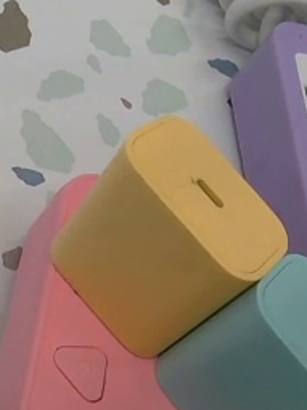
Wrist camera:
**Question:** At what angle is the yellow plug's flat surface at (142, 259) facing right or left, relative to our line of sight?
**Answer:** Left by 32 deg

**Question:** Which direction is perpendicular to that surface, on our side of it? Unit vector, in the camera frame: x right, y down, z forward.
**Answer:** [-0.48, 0.34, -0.81]

